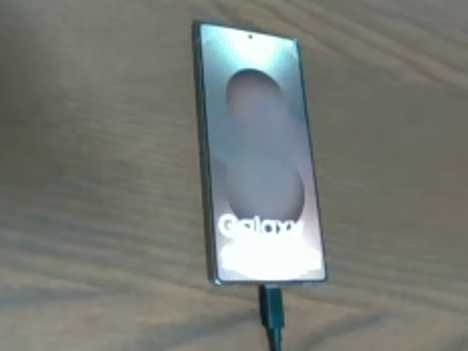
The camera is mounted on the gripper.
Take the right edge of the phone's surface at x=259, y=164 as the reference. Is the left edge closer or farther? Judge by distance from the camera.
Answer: closer
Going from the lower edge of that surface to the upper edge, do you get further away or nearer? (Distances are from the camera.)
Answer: further away
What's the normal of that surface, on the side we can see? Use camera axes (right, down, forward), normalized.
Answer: (0.52, -0.26, -0.81)
